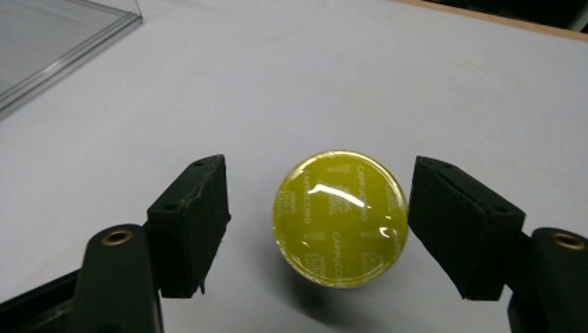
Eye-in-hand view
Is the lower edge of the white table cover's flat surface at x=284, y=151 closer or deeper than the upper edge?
Closer

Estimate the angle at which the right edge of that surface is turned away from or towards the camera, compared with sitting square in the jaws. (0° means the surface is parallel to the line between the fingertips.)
Away by 1 deg

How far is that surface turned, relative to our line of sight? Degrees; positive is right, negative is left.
1

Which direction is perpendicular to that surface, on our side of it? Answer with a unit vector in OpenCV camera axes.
x=0.03, y=-0.58, z=-0.82

